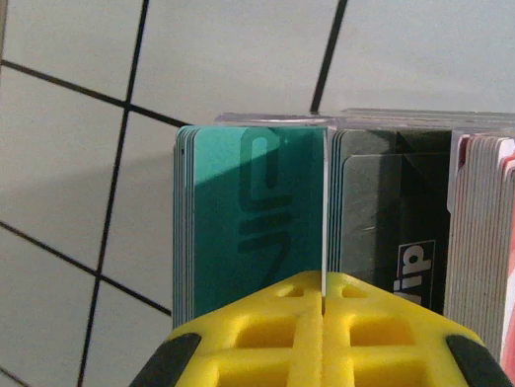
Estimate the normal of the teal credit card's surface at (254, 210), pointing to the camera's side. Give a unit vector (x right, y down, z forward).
(0.26, 0.12, -0.96)
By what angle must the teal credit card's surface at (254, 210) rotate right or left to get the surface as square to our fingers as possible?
Turn it left by 26°.
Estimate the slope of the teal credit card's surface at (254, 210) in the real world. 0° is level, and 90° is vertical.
43°.
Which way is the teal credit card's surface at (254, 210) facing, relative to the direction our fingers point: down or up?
Up.
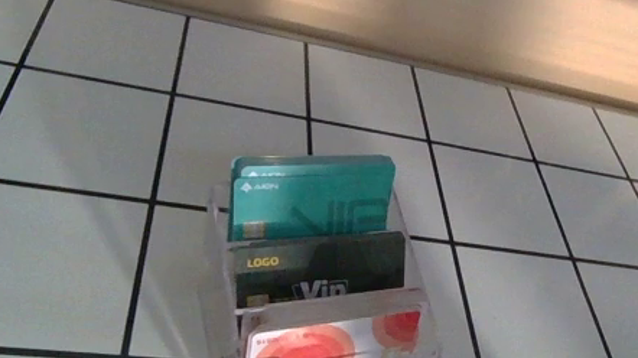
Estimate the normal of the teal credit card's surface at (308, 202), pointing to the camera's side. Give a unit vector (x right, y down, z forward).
(0.38, 0.14, -0.91)
